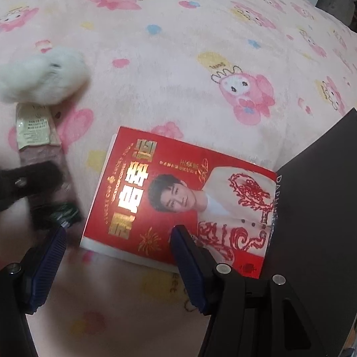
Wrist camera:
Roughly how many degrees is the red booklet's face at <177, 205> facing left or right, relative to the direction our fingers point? 7° left
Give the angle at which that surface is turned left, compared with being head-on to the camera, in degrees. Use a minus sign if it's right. -10
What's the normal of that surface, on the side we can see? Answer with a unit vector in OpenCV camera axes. (0.18, -0.25, -0.95)
